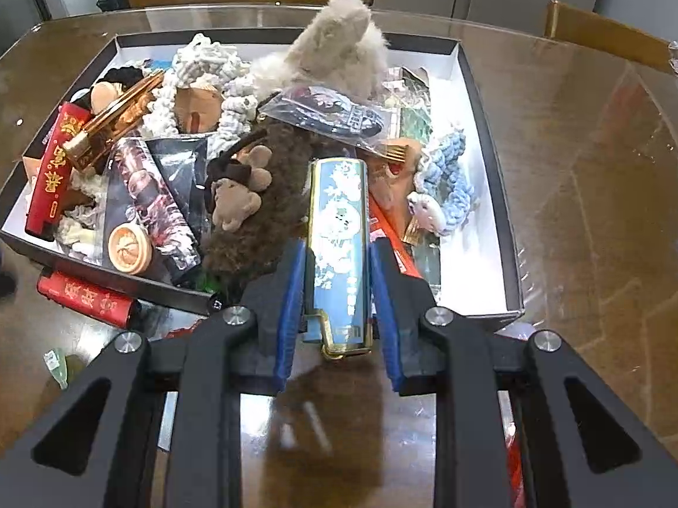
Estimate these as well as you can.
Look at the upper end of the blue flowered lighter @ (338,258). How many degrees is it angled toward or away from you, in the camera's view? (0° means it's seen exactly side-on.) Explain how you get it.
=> Ends: upper (339,157); lower (336,358)
Axis, lower to upper (right, down, forward): (0.01, -0.93, 0.38)
Result: away from me by 23°
